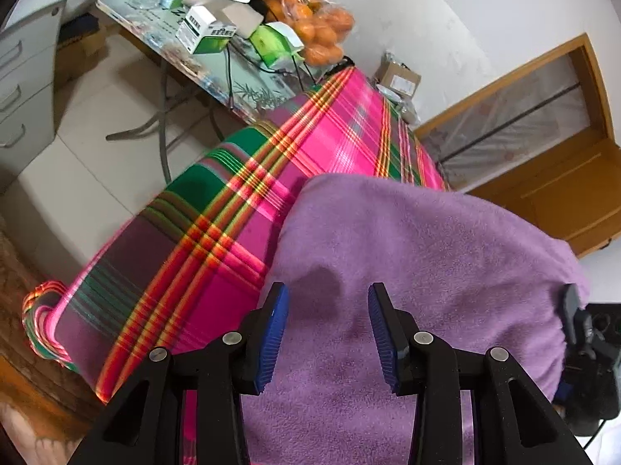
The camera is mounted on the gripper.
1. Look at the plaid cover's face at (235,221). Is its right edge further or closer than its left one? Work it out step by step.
Normal (right, down, forward): [0.64, -0.36, -0.68]
Result: Further
